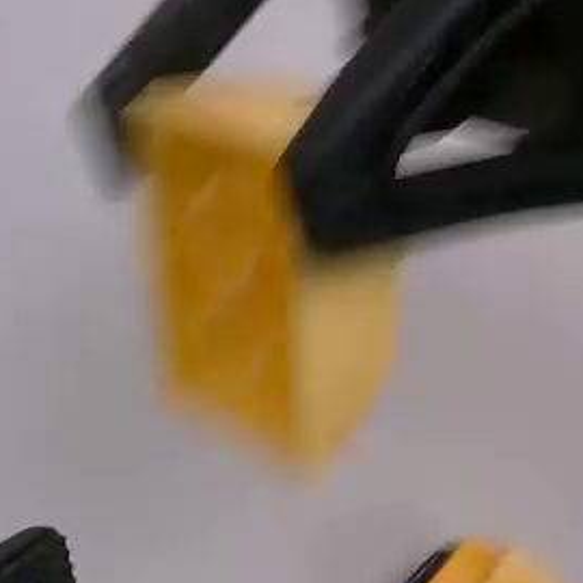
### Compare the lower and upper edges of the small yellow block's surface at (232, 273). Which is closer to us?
upper

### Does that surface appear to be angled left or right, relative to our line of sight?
left

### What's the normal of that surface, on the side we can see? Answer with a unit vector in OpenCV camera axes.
x=-0.62, y=0.38, z=-0.68

